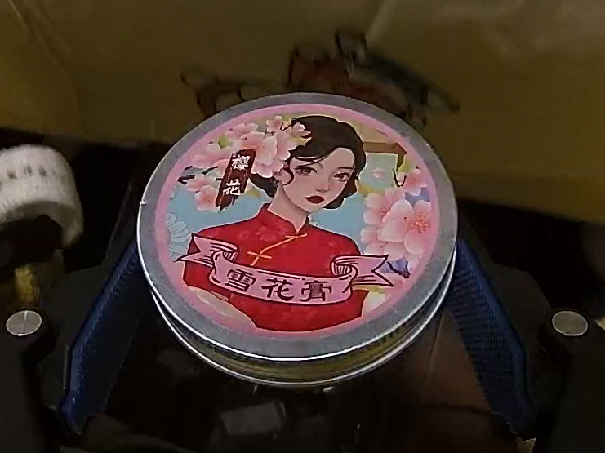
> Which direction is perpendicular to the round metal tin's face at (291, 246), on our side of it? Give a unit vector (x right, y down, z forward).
(-0.06, -0.52, -0.85)
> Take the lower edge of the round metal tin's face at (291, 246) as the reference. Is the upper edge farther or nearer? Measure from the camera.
farther
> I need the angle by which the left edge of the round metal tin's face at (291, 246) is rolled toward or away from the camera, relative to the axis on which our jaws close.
away from the camera by 5 deg
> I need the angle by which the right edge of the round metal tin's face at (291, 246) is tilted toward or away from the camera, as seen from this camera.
toward the camera by 5 deg
